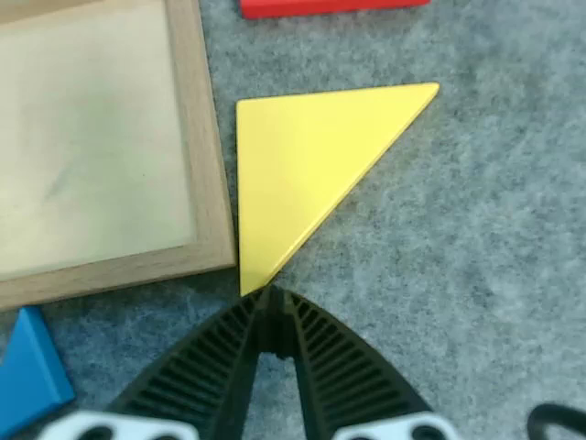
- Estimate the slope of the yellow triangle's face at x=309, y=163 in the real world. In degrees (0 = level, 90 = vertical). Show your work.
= Normal (right, down, forward): (-0.11, -0.16, -0.98)
Up: (-0.10, -0.14, -0.98)
Result: 1 deg
